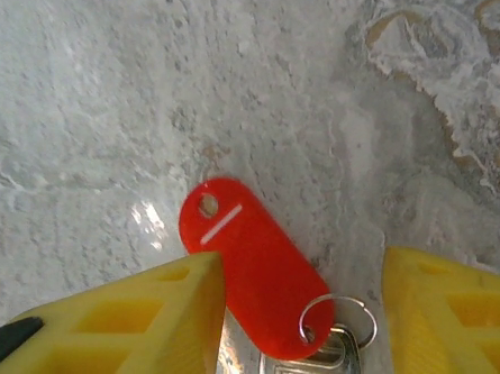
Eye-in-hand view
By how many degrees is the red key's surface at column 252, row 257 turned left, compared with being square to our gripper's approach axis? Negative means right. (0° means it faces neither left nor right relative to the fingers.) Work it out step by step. Normal (right, down, forward): [-0.28, -0.11, -0.95]
Fingers: [0.09, -0.58, 0.81]
Result: 13
